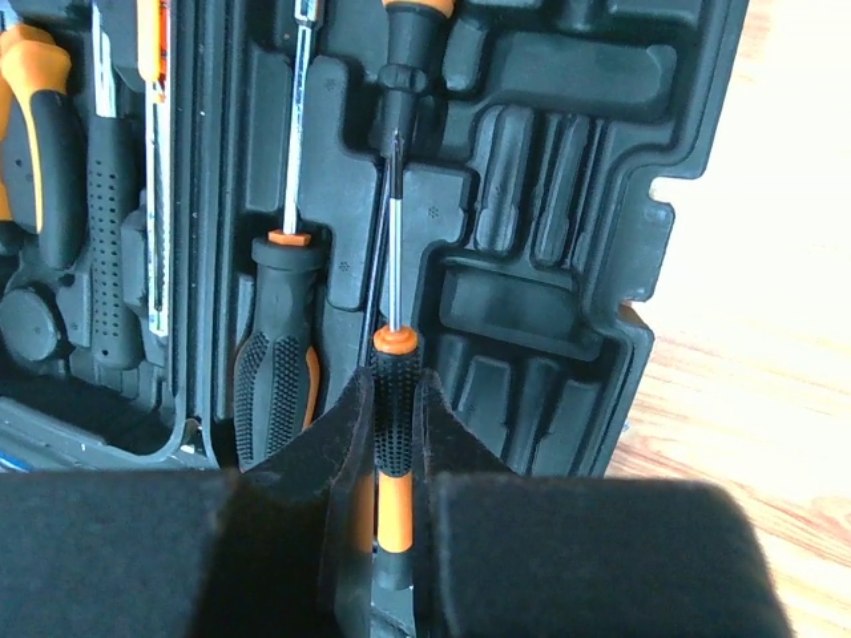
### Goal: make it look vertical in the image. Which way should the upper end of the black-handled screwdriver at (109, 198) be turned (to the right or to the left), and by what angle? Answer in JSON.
{"turn": "right", "degrees": 1}

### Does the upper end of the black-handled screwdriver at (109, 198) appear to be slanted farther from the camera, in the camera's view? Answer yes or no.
No.

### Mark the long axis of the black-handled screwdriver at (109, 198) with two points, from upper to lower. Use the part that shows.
(105, 5) and (112, 369)

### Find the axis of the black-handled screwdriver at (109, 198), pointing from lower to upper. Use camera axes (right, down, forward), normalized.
(0.15, -0.95, -0.28)

